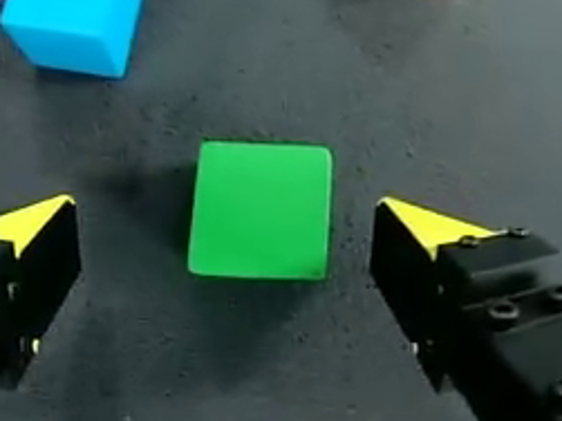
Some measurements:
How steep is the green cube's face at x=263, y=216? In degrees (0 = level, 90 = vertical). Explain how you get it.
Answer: Normal (right, down, forward): [0.10, -0.06, -0.99]
Up: [0.13, -0.08, -0.99]
Result: 2°
